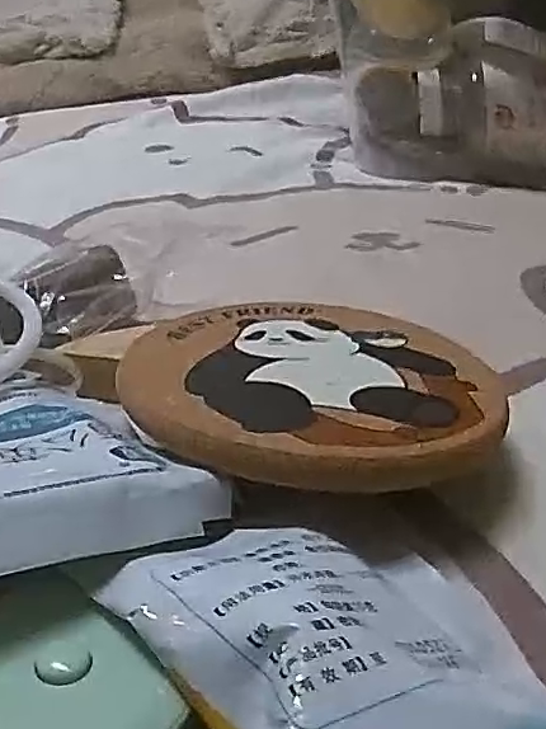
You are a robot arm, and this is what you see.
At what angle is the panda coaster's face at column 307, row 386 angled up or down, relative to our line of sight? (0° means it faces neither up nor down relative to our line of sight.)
65° up.

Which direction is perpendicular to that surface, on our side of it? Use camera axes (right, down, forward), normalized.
(0.03, -0.92, -0.39)

